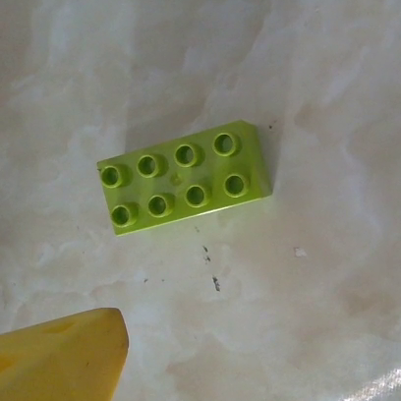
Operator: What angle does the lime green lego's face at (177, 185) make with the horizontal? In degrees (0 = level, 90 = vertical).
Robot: 2 degrees
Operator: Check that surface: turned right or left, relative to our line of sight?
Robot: left
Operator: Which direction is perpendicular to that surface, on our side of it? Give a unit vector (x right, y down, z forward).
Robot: x=-0.39, y=0.04, z=-0.92
